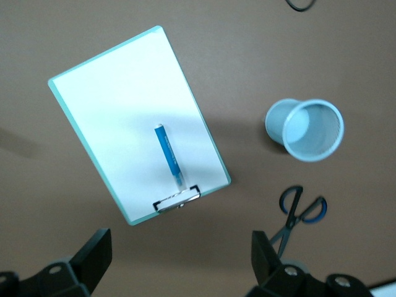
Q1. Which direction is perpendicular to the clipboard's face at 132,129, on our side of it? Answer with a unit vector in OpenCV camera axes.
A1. (0.01, 0.22, -0.98)

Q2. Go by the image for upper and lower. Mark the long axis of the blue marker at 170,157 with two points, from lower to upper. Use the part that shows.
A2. 183,190 and 157,125

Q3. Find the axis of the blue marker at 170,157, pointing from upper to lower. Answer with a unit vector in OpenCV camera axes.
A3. (0.32, 0.90, 0.29)

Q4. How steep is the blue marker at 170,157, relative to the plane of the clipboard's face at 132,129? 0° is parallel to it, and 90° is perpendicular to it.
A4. 5 degrees.

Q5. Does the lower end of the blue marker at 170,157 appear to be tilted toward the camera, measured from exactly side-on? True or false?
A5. False.

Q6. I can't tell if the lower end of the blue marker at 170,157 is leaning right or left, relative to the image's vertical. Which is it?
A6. Right.

